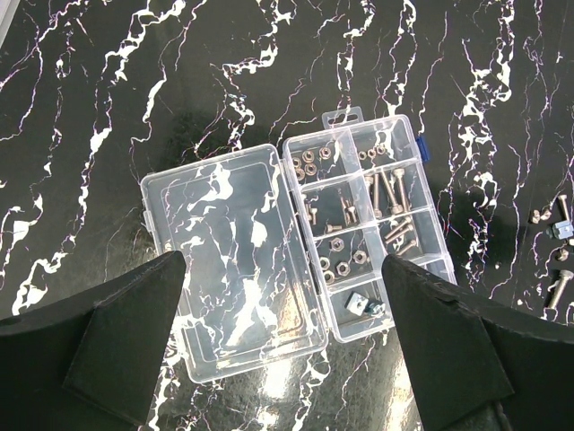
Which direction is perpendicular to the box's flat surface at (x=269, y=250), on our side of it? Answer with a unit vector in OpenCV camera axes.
(0.14, -0.10, -0.98)
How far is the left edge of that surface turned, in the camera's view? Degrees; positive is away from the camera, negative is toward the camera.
-5
